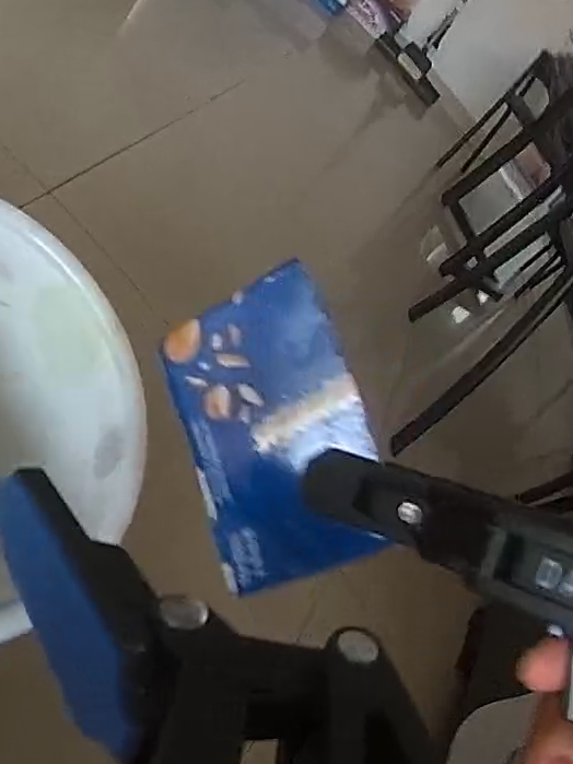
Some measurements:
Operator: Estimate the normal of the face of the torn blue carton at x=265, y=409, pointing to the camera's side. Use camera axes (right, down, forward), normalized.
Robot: x=-0.17, y=-0.06, z=-0.98
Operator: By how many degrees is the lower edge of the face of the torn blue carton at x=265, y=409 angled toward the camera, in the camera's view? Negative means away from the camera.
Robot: 1
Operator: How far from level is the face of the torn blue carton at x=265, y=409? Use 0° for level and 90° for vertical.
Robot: 65 deg
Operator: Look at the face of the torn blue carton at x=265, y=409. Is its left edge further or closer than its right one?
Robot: further
